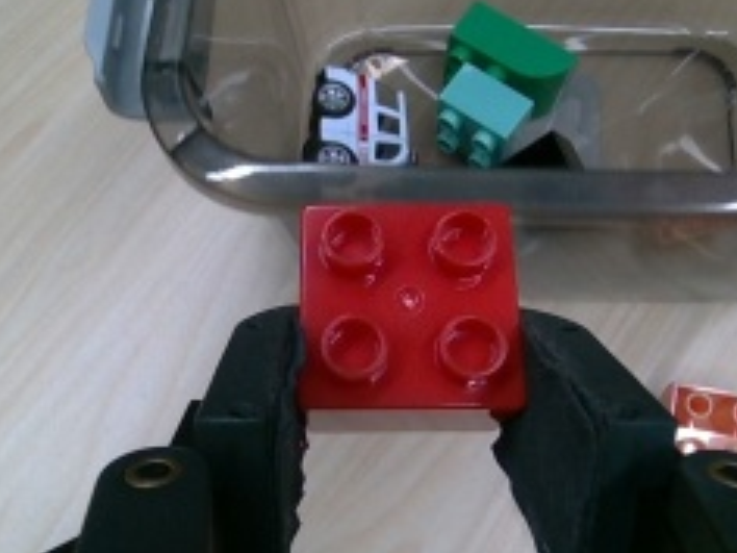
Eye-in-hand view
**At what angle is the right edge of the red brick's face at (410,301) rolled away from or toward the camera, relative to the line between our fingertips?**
0°

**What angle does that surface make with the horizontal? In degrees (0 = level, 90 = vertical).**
6°

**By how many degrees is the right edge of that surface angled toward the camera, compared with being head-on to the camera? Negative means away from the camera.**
-6

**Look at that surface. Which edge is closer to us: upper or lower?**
lower

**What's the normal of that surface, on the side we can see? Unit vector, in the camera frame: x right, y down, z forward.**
x=0.03, y=-0.39, z=-0.92

